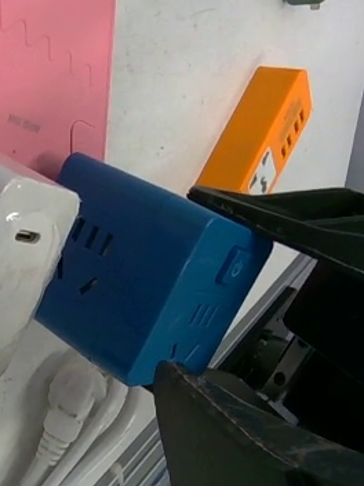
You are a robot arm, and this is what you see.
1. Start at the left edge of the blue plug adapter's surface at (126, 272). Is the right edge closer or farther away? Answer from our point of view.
Closer.
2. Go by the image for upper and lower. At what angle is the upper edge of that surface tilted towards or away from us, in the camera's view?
Away by 4 degrees.
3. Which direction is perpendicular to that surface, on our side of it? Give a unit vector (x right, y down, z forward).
(-0.36, -0.12, -0.93)
